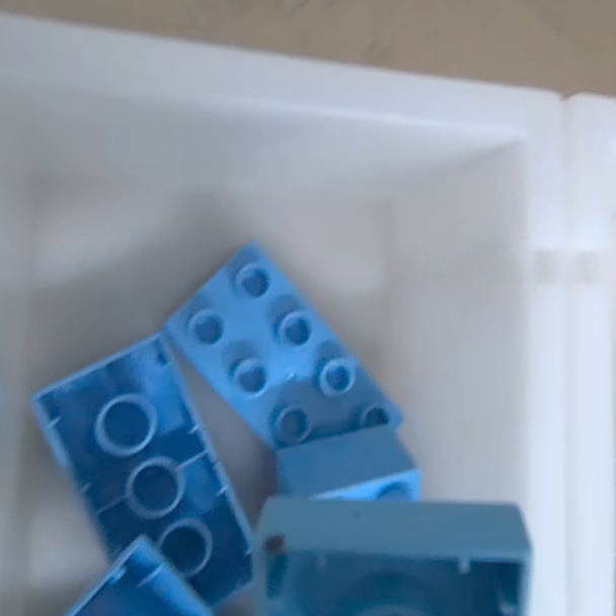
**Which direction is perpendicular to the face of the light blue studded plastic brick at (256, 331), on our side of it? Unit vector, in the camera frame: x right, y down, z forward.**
[0.25, 0.00, -0.97]

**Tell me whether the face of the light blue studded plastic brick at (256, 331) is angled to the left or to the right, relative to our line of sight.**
To the right

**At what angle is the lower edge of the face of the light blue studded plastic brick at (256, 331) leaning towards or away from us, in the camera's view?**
Away from us by 2 degrees

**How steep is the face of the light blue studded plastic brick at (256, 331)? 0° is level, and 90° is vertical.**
1 degree

